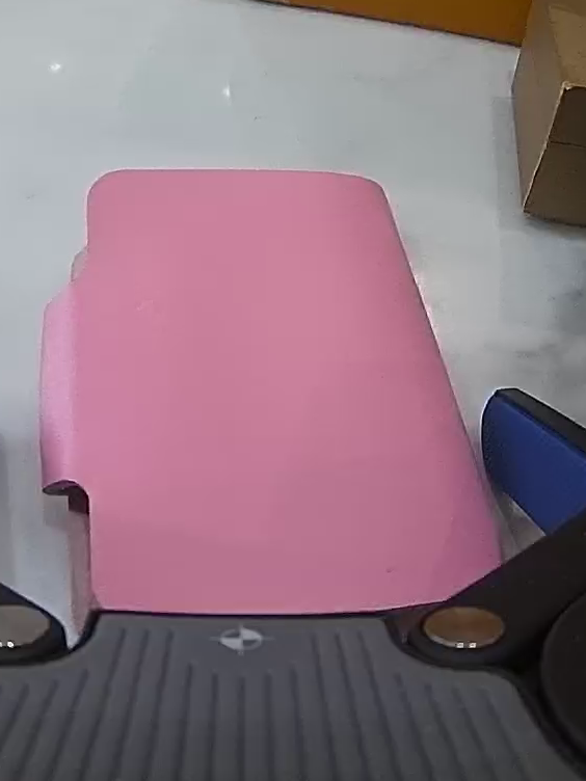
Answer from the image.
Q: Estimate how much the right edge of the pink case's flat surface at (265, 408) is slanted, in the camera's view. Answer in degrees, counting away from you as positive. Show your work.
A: Normal (right, down, forward): (0.08, -0.61, -0.79)
Result: 4
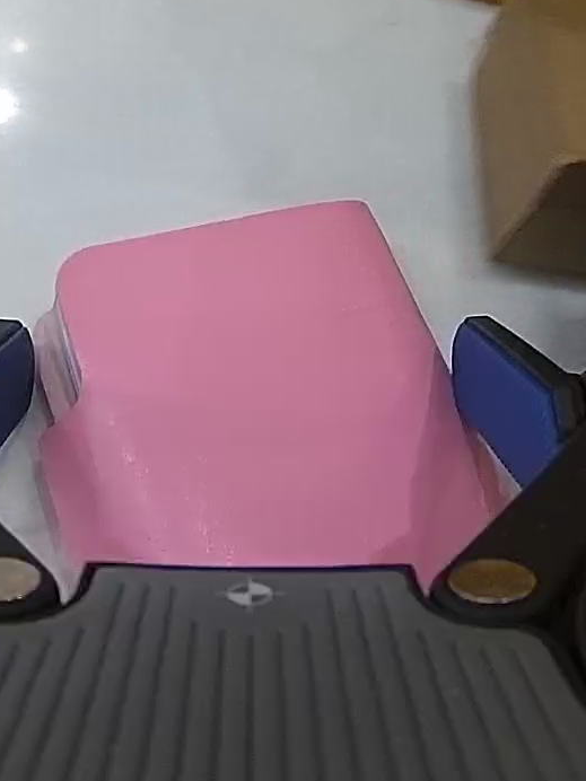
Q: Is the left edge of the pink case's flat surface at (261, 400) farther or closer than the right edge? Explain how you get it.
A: Normal (right, down, forward): (0.16, -0.42, -0.89)
Result: Closer
